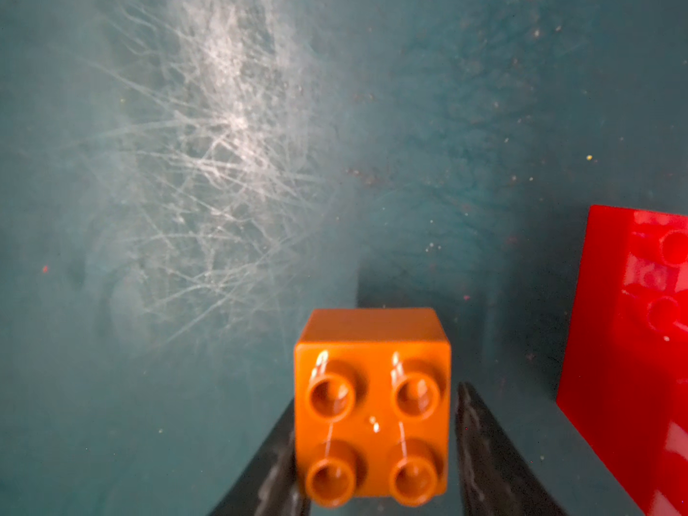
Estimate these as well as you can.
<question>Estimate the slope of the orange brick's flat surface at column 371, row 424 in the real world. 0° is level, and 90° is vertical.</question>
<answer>4 deg</answer>
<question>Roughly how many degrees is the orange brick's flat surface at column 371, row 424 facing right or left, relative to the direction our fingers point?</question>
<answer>right by 2 deg</answer>
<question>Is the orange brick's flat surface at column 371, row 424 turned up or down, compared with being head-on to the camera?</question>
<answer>down</answer>
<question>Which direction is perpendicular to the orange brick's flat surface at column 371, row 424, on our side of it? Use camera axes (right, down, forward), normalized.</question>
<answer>x=-0.07, y=0.12, z=-0.99</answer>
